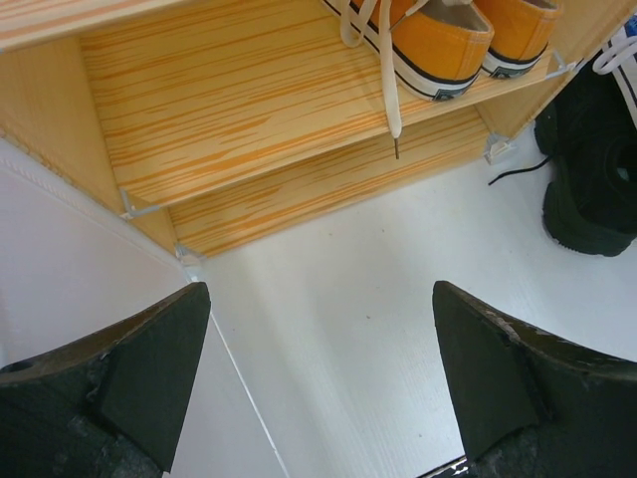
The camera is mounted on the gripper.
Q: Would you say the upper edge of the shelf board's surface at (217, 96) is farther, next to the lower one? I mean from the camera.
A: Yes
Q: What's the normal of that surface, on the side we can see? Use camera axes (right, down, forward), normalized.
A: (0.02, -0.29, -0.96)
